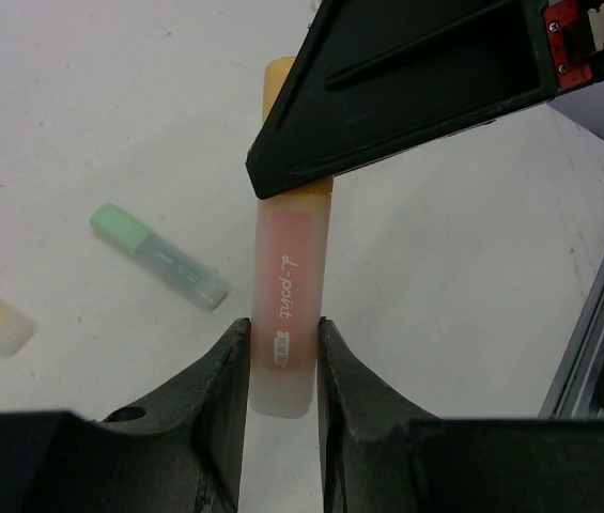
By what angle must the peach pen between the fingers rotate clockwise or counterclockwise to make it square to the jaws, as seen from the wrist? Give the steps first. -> Ends: upper column 298, row 175; lower column 277, row 416
Axis, lower to upper (right, down, forward): [0.09, -0.98, -0.17]
Fingers: [0.01, -0.74, 0.67]
Result: turn it 6° counterclockwise
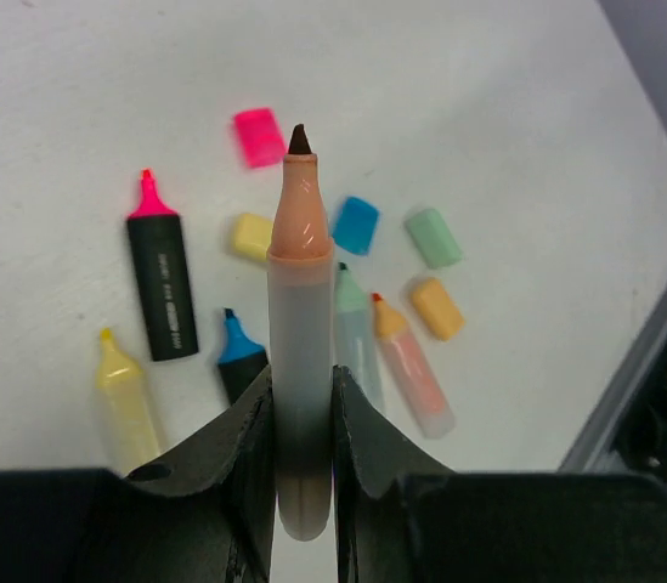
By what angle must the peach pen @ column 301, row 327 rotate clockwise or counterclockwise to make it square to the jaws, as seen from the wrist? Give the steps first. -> Ends: upper column 299, row 125; lower column 304, row 540
Axis, lower to upper (right, down, forward): [0.01, -0.96, -0.28]
Fingers: [0.00, -0.74, 0.67]
Result: 0°
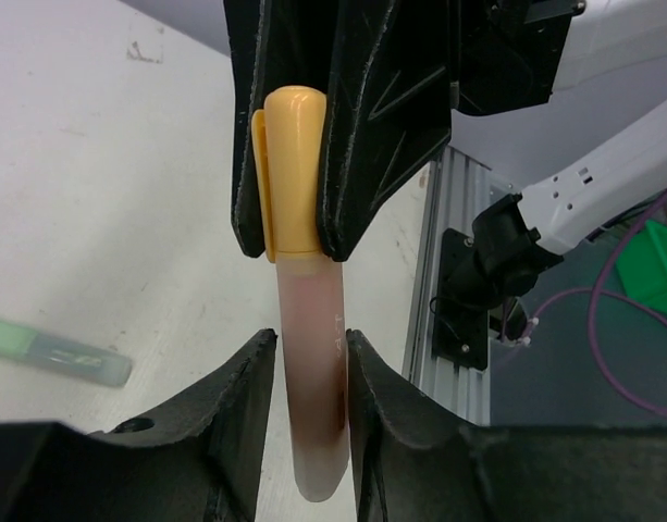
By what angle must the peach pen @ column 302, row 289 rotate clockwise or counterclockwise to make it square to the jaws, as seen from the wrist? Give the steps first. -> Ends: upper column 277, row 87; lower column 330, row 499
Axis, lower to upper (right, down, forward): [-0.10, -0.95, -0.29]
Fingers: [0.00, -0.74, 0.67]
Result: turn it 7° clockwise
